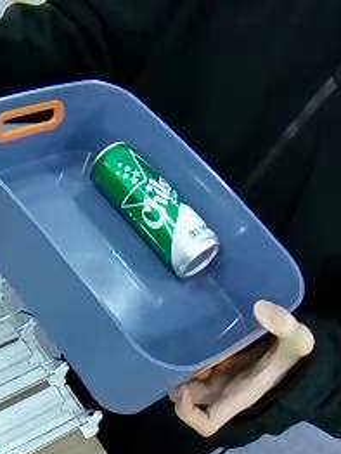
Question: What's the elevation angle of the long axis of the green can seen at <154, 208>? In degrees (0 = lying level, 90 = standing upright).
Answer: 0°

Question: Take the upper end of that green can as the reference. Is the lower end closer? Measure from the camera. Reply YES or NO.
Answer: YES

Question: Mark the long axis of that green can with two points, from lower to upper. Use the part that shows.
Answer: <206, 266> and <99, 153>

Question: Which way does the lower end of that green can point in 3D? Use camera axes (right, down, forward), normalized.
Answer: x=0.64, y=0.70, z=-0.32

